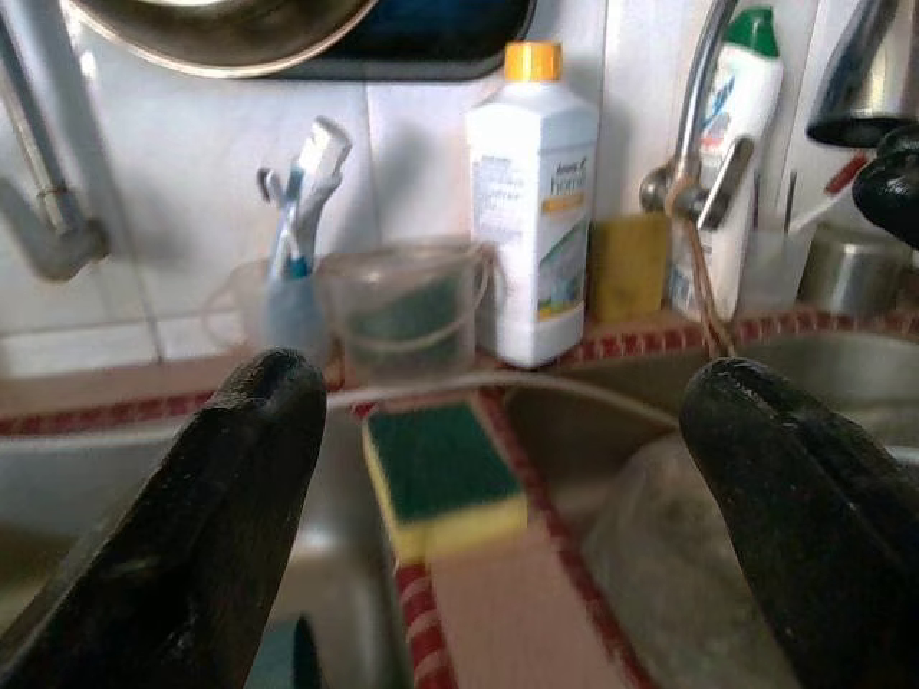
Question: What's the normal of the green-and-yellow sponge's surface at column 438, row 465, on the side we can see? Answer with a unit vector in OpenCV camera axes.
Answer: (-0.04, -0.86, -0.50)

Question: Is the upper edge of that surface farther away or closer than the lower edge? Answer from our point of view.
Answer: Farther away

